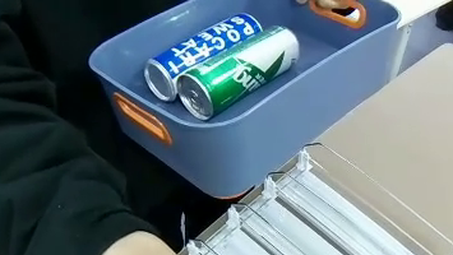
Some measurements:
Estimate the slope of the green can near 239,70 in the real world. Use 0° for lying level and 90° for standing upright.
0 degrees.
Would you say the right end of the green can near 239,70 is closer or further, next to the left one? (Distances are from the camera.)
Further.
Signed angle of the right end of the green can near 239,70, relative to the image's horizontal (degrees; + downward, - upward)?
-30
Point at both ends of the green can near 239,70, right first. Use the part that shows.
296,38 and 183,104
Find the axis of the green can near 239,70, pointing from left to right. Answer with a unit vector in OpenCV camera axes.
x=0.74, y=-0.51, z=0.44
